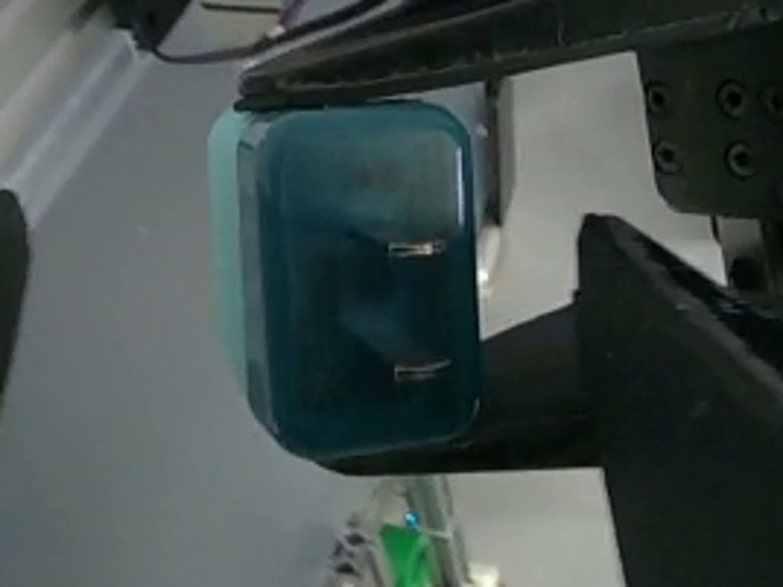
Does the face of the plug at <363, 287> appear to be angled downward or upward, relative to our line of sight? Down
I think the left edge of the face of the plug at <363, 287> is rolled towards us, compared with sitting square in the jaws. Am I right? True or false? True
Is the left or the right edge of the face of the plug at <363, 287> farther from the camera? Right
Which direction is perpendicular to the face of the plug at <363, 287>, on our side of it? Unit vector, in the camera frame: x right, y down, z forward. x=0.24, y=0.16, z=-0.96
